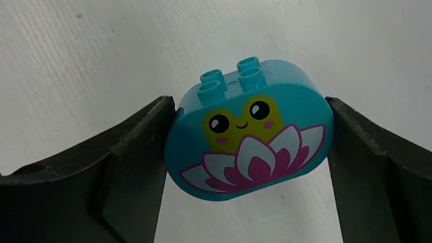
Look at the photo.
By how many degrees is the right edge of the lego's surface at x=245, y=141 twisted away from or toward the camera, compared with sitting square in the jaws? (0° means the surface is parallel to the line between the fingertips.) 5 degrees away from the camera.
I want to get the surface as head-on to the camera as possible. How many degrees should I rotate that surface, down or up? Turn it 27 degrees up.
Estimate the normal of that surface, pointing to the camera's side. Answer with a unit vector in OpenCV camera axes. x=-0.01, y=0.41, z=-0.91
